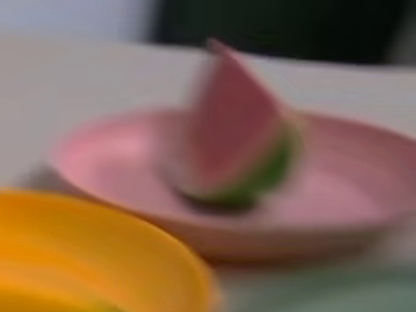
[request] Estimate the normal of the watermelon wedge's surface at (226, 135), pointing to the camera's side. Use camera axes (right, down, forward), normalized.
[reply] [-0.71, -0.53, -0.47]
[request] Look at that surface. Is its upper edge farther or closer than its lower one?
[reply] Farther.
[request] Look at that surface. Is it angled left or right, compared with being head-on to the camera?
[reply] Left.
